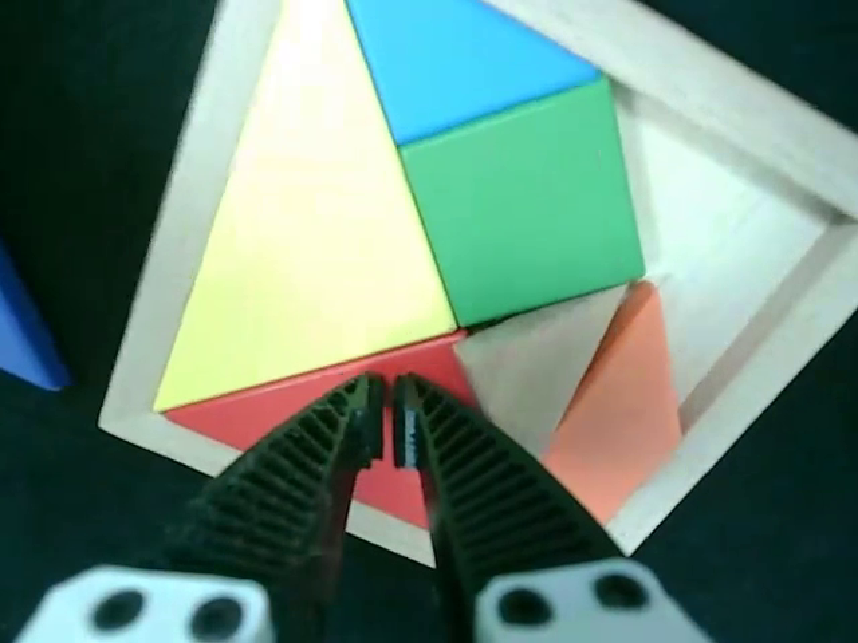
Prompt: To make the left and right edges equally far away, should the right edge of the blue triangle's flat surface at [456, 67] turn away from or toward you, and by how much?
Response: 0 deg

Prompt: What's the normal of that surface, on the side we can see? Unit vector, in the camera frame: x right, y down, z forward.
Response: [-0.04, 0.43, -0.90]

